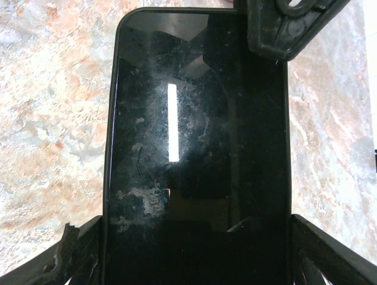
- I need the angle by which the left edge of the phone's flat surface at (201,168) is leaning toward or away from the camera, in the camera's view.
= 3 degrees toward the camera.
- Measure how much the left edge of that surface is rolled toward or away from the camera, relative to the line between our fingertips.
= 2 degrees toward the camera.
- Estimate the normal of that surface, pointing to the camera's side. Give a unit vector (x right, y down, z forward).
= (0.00, -0.12, -0.99)
